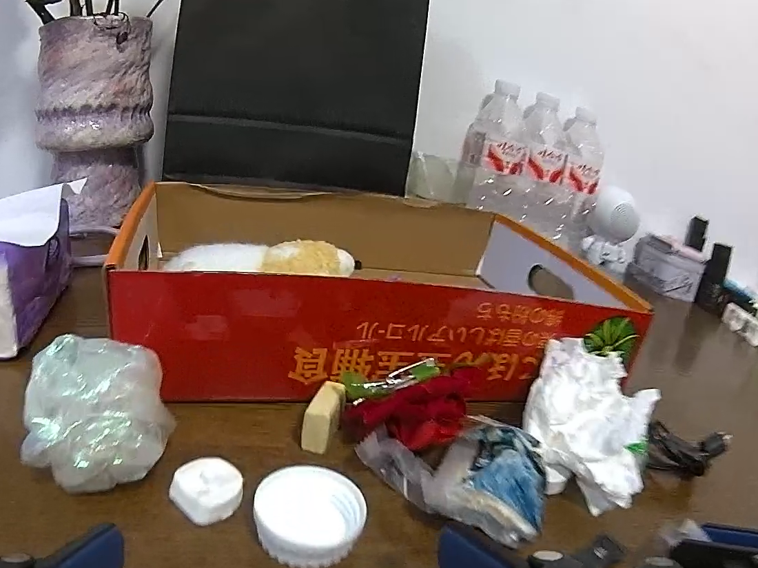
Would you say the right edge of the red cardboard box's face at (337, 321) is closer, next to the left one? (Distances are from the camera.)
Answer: No.
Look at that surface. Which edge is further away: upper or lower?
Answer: Lower.
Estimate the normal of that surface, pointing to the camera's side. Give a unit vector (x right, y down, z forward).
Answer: x=0.29, y=0.41, z=-0.86
